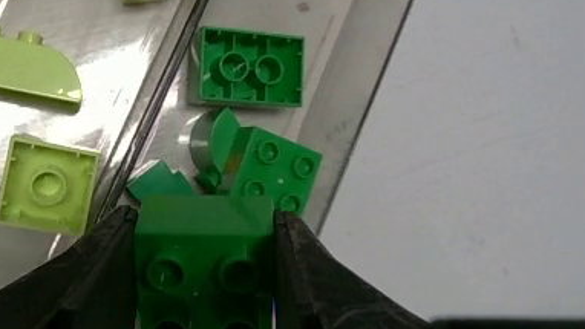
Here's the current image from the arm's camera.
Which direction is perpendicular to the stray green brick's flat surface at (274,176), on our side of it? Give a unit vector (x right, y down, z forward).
x=0.45, y=0.05, z=-0.89
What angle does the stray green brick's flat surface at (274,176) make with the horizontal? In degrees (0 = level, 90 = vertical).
6°
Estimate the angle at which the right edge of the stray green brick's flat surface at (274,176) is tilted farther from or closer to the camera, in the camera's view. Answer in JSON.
{"direction": "farther", "degrees": 25}
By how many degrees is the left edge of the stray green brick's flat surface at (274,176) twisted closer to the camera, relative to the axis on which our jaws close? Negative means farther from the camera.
21
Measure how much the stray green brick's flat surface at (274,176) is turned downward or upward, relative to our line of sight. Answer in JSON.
{"direction": "down", "degrees": 5}
